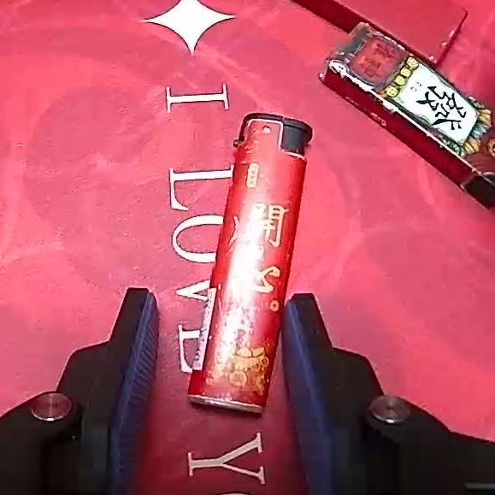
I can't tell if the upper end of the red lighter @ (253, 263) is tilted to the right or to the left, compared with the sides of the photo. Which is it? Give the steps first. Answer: Ends: upper (279, 115); lower (225, 411)
Result: To the right.
